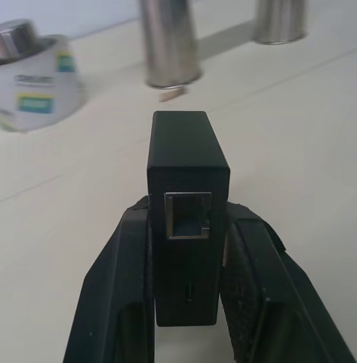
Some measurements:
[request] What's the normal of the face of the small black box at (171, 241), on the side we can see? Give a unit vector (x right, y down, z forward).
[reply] [0.04, 0.34, -0.94]
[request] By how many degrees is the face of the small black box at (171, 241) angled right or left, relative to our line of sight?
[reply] 1° right
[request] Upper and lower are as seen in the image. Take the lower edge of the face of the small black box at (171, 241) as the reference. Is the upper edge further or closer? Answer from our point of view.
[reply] Closer
